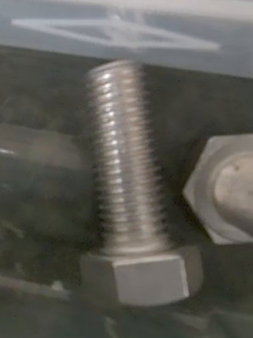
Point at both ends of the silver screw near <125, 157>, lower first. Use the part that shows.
<139, 254> and <110, 62>
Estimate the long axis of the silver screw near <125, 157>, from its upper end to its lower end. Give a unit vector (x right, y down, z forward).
(0.15, 0.99, -0.01)
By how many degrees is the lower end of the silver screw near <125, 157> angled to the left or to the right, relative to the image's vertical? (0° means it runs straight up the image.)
Right by 8°
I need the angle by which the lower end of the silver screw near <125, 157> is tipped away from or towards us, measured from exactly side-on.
Towards by 2°
